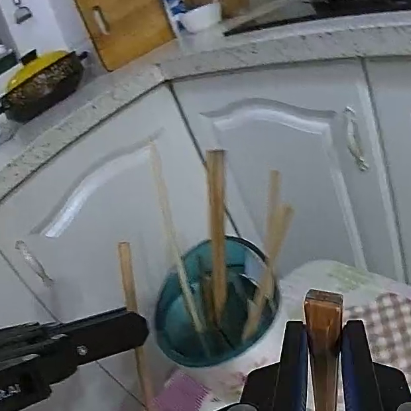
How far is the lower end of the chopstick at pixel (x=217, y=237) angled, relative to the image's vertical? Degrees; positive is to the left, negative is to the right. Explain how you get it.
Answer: Ends: lower (x=221, y=326); upper (x=216, y=149)
Result: -1
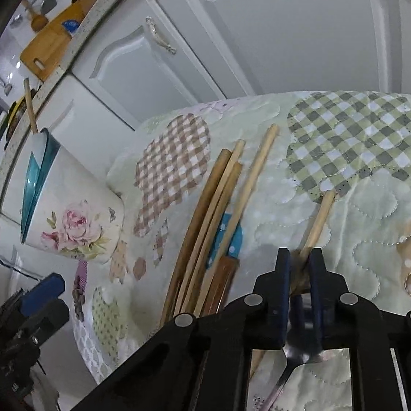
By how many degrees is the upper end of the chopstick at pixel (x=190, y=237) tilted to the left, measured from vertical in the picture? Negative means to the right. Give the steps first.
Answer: Ends: upper (x=227, y=149); lower (x=163, y=327)
Result: -20
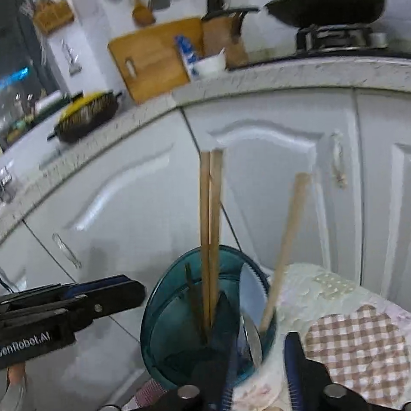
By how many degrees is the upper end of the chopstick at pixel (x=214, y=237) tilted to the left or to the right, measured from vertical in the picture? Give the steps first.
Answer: Ends: upper (x=218, y=149); lower (x=214, y=326)
Result: 1° right
